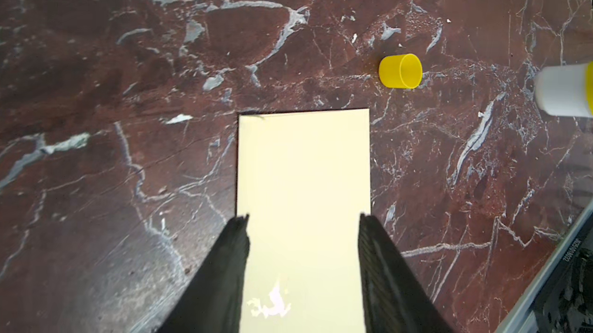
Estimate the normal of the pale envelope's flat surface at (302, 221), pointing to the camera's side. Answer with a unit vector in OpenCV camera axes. x=0.49, y=0.20, z=-0.85
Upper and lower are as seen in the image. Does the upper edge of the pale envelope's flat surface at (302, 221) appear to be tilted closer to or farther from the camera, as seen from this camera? closer
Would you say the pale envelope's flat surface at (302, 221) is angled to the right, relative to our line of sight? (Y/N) Y
